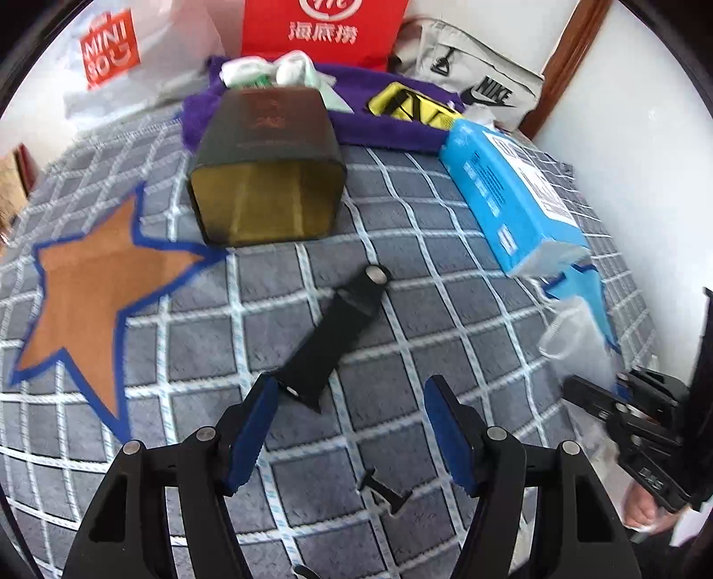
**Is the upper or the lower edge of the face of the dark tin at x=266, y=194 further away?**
the lower edge

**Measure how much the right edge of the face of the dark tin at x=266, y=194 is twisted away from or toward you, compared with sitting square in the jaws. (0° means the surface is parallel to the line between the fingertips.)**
away from me by 11°

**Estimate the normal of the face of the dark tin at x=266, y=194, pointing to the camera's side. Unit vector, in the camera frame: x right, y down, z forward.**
x=0.20, y=0.87, z=-0.45

